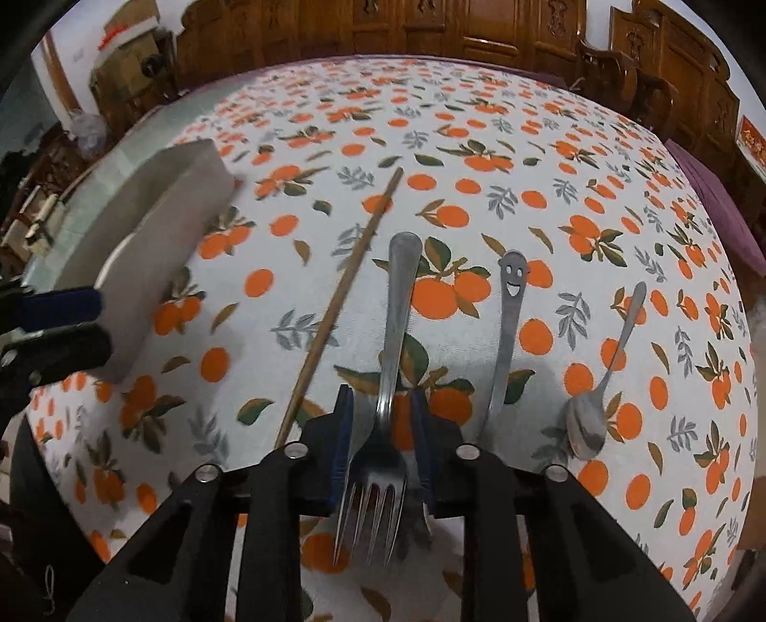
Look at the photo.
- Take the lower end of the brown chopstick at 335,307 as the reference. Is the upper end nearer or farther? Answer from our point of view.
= Farther
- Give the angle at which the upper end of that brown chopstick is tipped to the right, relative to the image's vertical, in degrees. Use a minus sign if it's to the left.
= 24
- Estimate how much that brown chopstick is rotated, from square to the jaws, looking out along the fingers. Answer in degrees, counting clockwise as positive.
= 23
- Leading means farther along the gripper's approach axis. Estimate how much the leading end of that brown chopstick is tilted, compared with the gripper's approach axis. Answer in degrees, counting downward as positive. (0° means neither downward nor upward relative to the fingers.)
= -51
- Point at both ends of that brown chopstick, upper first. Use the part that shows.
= 401,168 and 277,449
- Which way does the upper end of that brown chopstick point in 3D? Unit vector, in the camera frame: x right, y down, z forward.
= (0.31, -0.85, 0.43)
